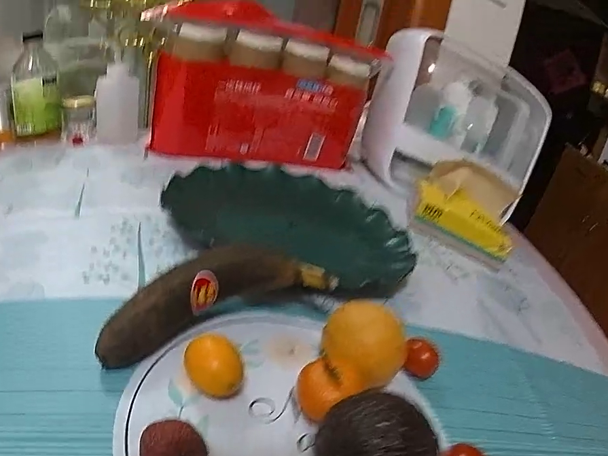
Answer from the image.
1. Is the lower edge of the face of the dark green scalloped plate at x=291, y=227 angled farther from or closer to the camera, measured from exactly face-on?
closer to the camera
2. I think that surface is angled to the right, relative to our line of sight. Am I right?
yes
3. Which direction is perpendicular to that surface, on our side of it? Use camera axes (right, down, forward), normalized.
x=0.27, y=-0.86, z=-0.44
